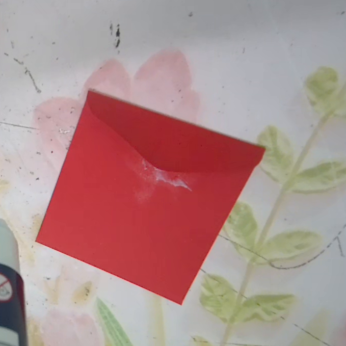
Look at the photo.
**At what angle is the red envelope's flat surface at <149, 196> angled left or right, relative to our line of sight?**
right by 8°

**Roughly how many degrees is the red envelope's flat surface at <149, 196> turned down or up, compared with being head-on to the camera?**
down by 14°

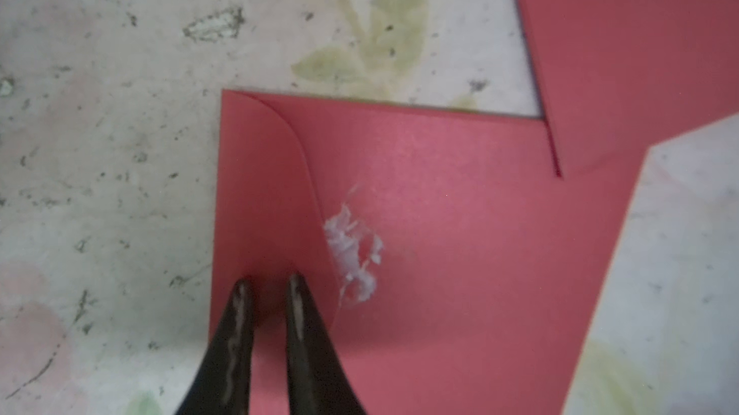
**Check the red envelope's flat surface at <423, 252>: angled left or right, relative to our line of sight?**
right

